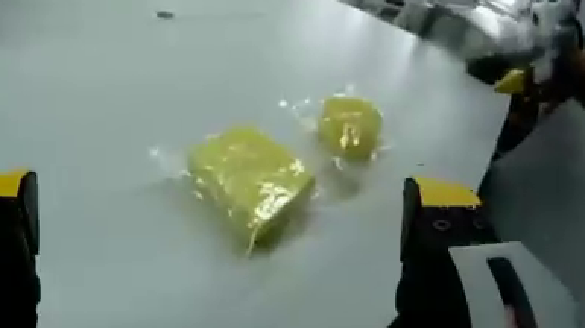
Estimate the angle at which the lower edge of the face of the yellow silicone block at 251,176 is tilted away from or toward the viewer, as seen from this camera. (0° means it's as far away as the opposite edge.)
Toward the viewer by 41 degrees
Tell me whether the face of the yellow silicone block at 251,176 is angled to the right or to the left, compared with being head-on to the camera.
To the right
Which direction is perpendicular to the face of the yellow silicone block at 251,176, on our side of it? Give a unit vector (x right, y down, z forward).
[0.31, -0.67, -0.68]
